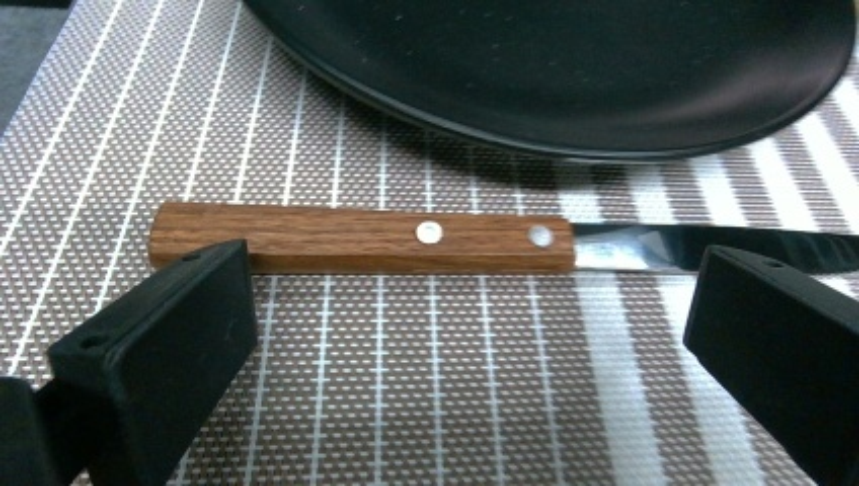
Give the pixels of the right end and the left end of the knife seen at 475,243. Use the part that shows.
858,253 and 149,235
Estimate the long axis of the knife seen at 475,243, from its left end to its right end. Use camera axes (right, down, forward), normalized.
[0.98, 0.02, 0.19]
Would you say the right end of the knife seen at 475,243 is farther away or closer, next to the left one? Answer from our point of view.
farther away
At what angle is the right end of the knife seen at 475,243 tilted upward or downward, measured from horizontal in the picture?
1 deg downward
